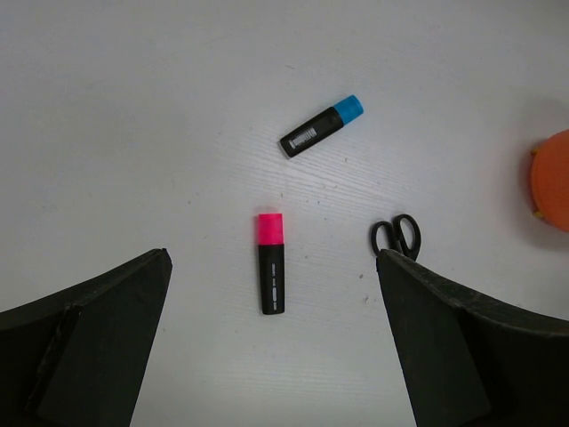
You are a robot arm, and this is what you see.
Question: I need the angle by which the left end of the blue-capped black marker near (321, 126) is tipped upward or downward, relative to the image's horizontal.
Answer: 33 deg down.

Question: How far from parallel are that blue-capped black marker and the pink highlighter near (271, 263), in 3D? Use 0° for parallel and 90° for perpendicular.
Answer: 58 deg.

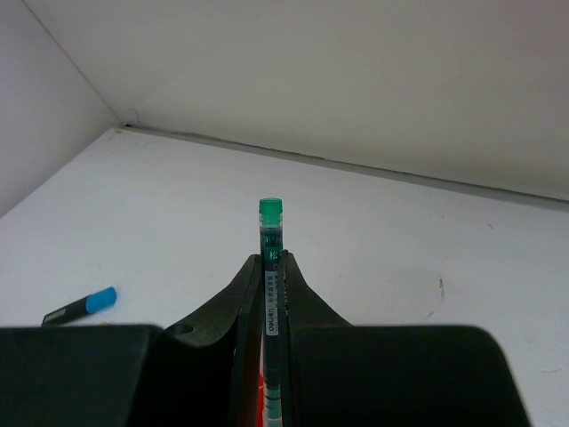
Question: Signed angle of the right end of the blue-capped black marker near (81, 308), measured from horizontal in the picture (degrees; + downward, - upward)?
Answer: -23

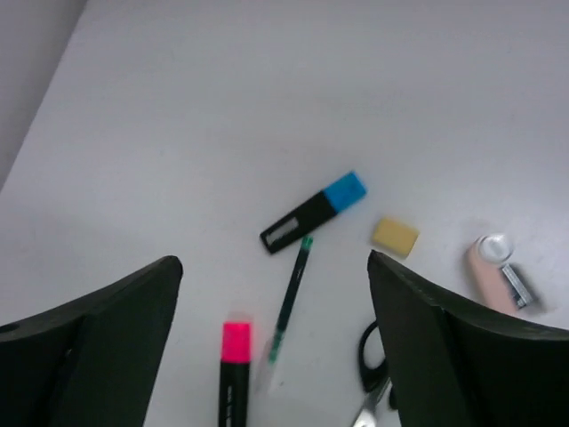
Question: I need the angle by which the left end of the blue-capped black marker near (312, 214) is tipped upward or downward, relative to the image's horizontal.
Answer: 34 deg down.

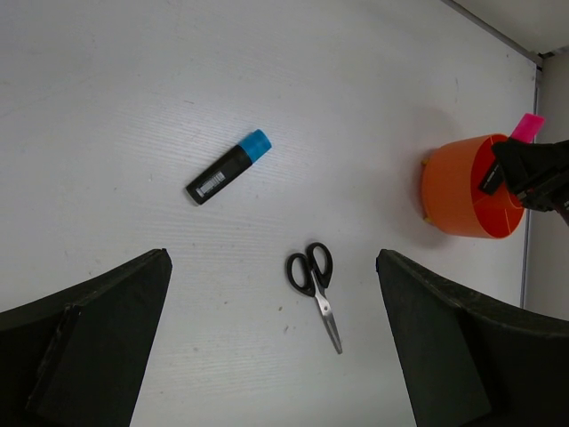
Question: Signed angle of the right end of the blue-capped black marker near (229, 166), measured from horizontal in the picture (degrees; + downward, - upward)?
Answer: -39

